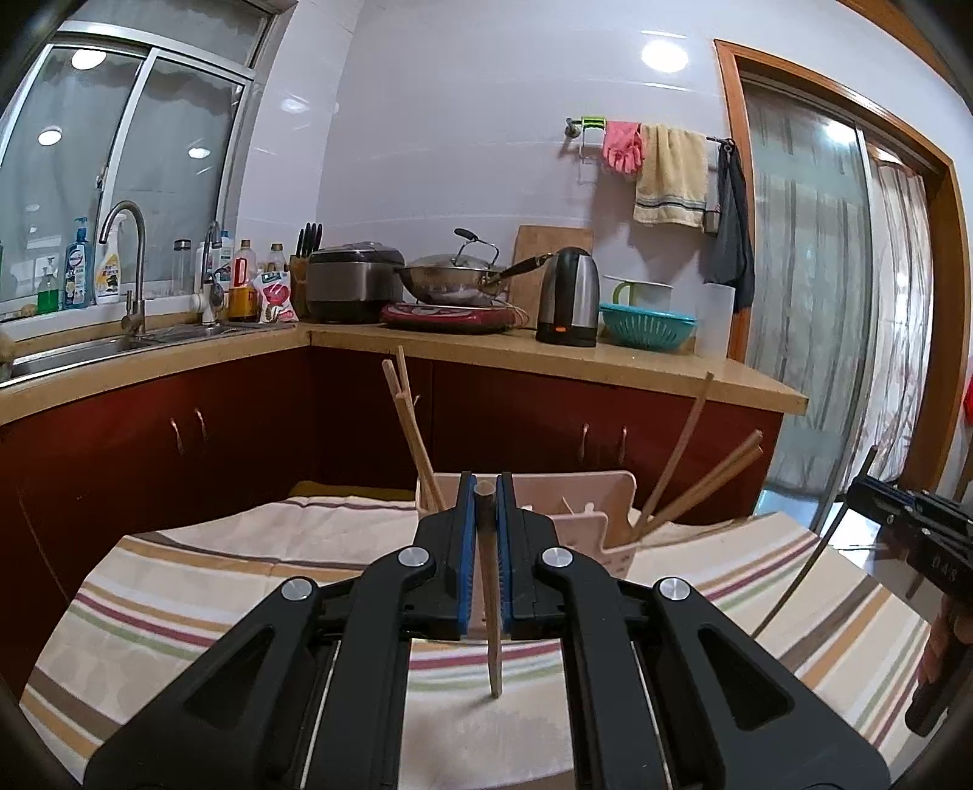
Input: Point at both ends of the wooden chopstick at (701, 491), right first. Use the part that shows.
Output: (766, 438) and (631, 537)
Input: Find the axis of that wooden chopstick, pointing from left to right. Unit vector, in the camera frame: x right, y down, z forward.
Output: x=0.56, y=-0.65, z=-0.52
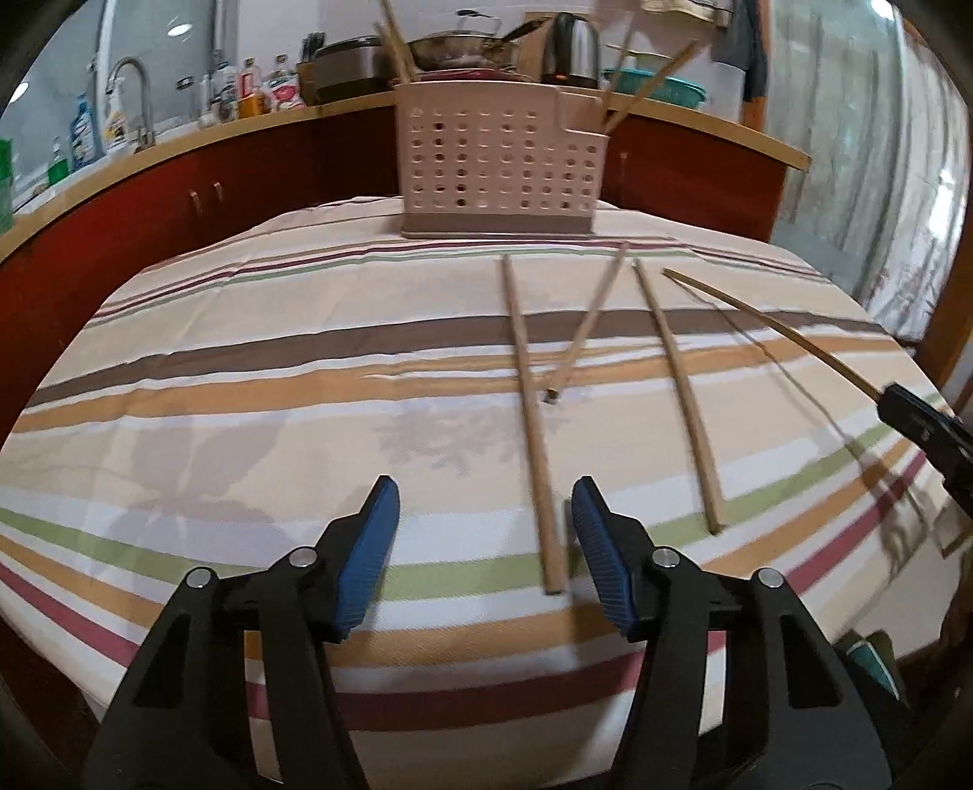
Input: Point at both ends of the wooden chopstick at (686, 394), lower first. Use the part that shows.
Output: (719, 533) and (634, 259)
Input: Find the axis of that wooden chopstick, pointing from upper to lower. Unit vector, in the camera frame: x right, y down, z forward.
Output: x=-0.17, y=0.67, z=-0.72
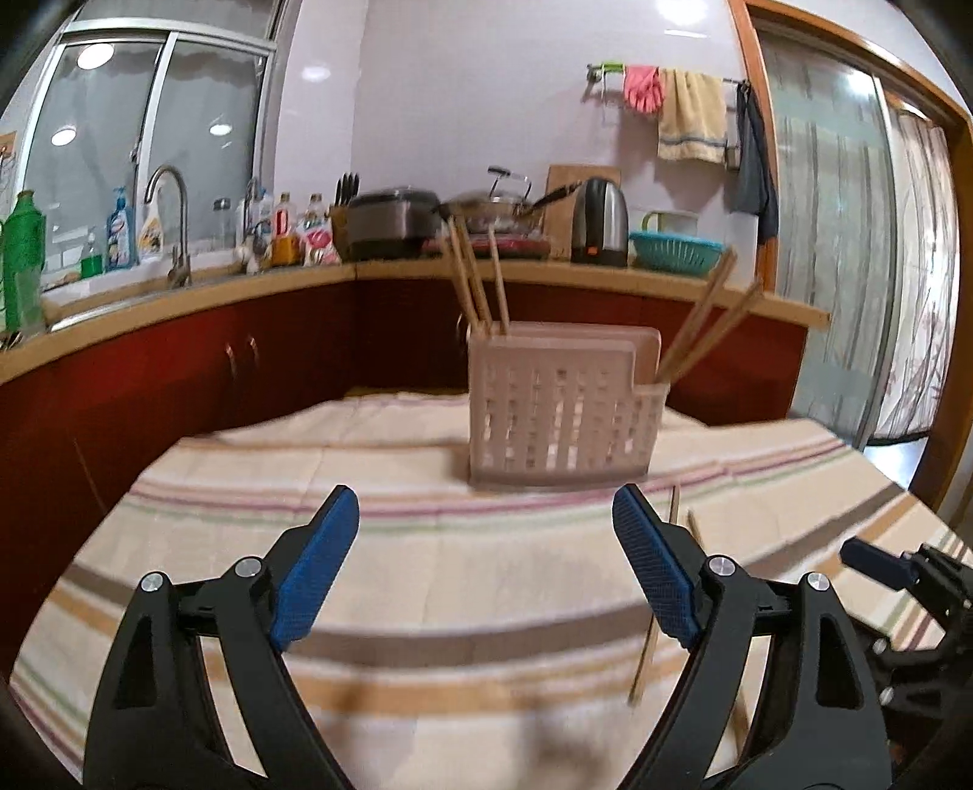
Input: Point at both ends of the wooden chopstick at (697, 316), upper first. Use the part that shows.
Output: (733, 248) and (657, 383)
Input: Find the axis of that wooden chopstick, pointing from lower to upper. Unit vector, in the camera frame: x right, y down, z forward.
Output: x=0.41, y=-0.81, z=-0.42
